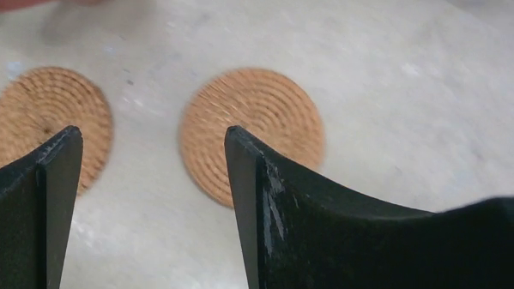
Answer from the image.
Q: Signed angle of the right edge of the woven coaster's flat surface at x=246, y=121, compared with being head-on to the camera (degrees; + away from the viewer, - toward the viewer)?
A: 2
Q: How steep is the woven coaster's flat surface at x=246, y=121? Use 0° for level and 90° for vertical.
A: 1 deg
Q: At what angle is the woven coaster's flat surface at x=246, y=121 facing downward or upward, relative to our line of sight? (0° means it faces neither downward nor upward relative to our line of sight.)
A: upward by 4 deg
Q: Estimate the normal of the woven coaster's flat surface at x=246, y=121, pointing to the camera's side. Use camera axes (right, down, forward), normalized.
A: (0.06, -0.01, -1.00)
